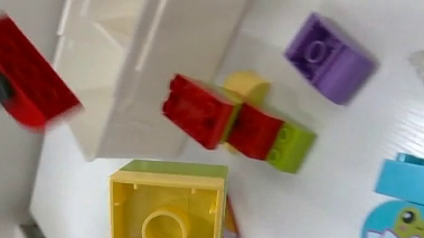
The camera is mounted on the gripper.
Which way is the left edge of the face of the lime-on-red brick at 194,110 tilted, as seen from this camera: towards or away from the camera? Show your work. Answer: Normal (right, down, forward): (-0.72, -0.20, -0.66)
Result: Away from the camera.
